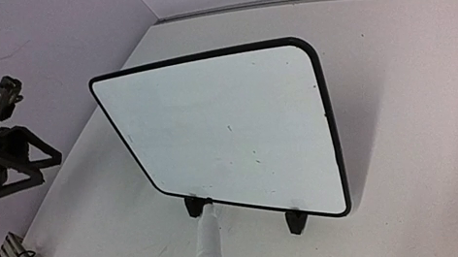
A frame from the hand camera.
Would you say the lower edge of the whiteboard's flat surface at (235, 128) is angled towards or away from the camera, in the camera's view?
Away.
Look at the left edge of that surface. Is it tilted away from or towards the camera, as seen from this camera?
Away.
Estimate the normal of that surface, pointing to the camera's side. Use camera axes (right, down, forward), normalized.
(-0.43, 0.63, -0.64)
